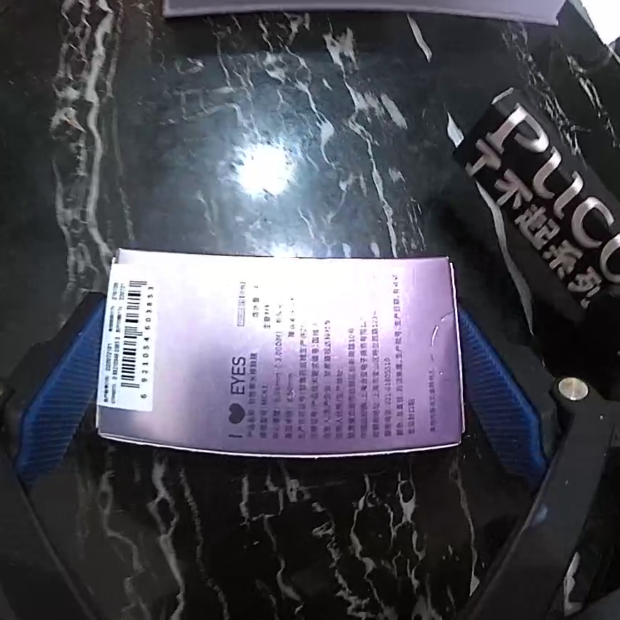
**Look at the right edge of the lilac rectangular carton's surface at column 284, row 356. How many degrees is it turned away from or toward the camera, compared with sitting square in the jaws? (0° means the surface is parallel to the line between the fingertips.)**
away by 1 degree

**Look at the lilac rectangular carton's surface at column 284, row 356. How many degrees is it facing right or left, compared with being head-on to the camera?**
right by 3 degrees

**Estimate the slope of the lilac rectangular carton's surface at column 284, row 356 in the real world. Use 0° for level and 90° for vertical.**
2 degrees

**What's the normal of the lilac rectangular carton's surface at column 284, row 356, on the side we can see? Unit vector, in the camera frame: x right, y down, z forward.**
[0.10, -0.17, -0.98]

